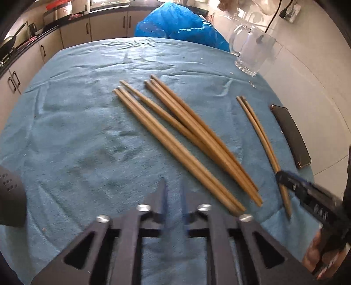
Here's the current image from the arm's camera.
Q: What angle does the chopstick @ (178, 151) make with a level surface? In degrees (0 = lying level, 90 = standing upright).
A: 0 degrees
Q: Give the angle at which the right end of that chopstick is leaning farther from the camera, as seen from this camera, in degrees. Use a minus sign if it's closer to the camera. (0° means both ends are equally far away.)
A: -15
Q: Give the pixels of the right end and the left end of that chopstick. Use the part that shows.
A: (241, 213) and (115, 88)
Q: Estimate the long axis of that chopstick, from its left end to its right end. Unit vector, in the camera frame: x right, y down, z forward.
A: (0.70, 0.68, -0.22)
